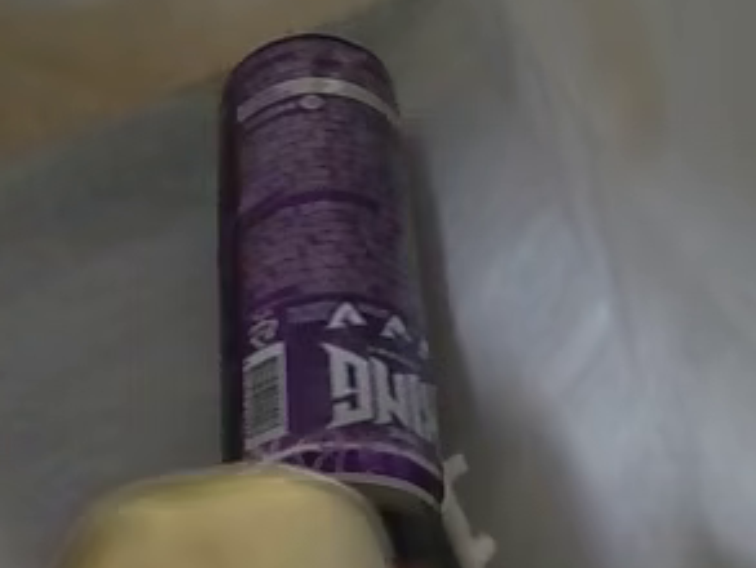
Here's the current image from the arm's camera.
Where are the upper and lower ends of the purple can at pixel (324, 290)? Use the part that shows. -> (288, 38) and (355, 519)
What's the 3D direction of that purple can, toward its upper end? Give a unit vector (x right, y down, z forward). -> (-0.14, -0.74, 0.66)
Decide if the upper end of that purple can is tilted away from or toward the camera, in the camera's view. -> away from the camera
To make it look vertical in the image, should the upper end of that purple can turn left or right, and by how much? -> turn it 8 degrees right
